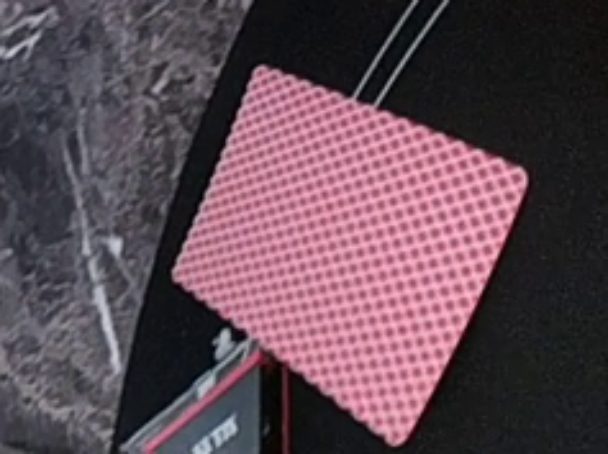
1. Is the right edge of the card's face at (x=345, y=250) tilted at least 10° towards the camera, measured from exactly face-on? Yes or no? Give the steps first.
Normal (right, down, forward): [-0.59, -0.17, -0.79]
Result: yes
